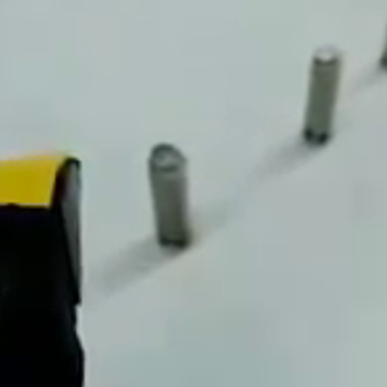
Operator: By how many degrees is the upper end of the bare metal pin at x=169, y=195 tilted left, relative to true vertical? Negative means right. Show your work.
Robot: Ends: upper x=165, y=143; lower x=175, y=246
Axis, lower to upper (right, down, forward): [-0.01, -0.64, -0.77]
Up: [-0.05, -0.63, -0.77]
Result: -2
